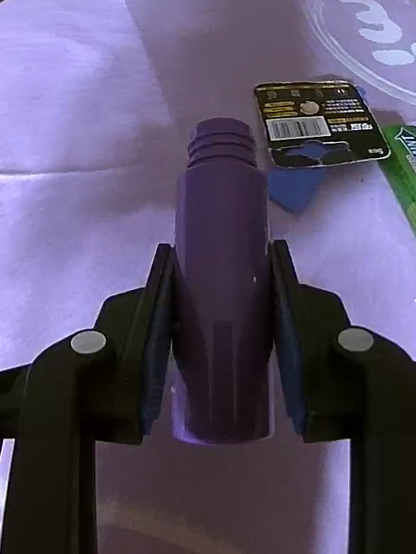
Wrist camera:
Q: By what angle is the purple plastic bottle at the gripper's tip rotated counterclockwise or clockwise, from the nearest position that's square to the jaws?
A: 2° CCW
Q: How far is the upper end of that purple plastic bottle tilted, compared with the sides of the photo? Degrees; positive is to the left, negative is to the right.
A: 1
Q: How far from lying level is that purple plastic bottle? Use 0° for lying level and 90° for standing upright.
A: 15°
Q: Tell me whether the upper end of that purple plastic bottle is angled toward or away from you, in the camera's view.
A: away
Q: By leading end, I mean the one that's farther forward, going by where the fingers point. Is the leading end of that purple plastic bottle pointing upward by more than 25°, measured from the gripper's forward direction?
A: yes
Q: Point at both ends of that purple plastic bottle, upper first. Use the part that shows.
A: (218,118) and (226,444)
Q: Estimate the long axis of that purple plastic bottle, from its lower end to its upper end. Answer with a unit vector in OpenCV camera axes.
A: (-0.01, -0.98, 0.18)
